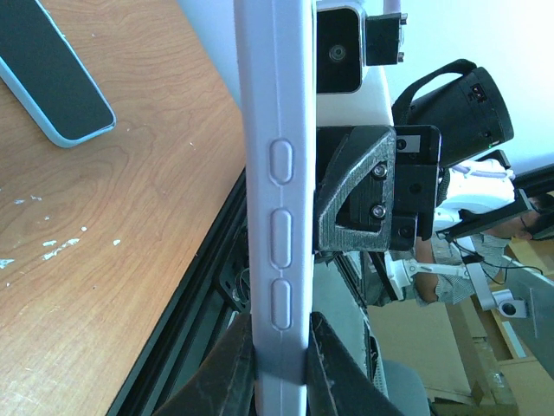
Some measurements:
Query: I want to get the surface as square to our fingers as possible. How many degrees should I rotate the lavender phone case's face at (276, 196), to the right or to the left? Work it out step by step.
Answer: Normal (right, down, forward): [-0.09, 0.34, -0.94]
Fingers: [0.00, -0.42, 0.91]
Result: turn it right by 5°
